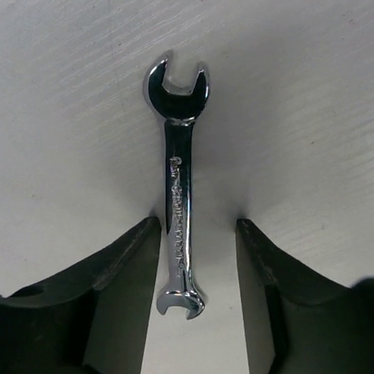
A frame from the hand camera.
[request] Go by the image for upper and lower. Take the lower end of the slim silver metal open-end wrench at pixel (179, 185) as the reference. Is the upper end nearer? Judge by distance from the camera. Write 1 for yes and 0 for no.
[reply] 1
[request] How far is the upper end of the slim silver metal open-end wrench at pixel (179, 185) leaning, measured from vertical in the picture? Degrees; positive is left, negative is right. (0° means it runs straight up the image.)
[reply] 0
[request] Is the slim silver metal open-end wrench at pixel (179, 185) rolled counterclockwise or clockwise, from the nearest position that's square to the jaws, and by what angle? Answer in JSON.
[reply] {"direction": "clockwise", "degrees": 3}
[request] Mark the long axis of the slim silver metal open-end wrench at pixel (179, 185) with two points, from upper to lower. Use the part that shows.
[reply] (179, 52) and (179, 319)
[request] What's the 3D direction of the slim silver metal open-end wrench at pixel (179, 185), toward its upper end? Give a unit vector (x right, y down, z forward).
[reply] [0.01, -0.78, -0.63]
